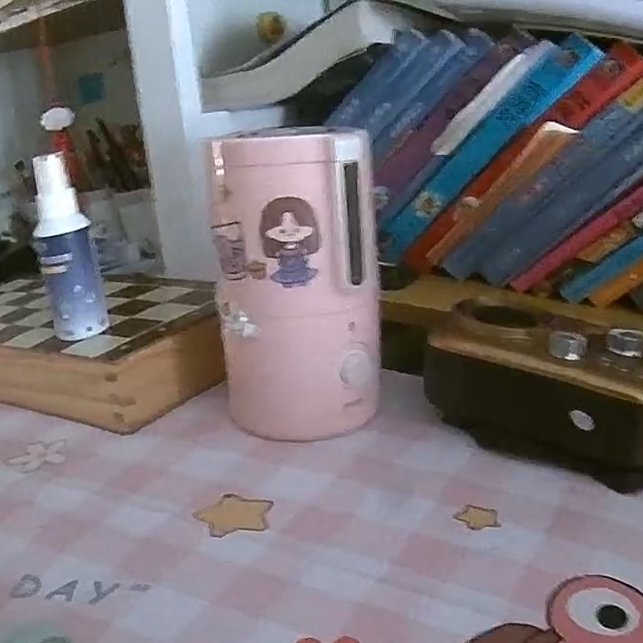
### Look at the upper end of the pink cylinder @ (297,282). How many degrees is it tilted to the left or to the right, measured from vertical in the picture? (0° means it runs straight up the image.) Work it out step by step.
Ends: upper (276,128); lower (316,439)
Result: 7 deg left

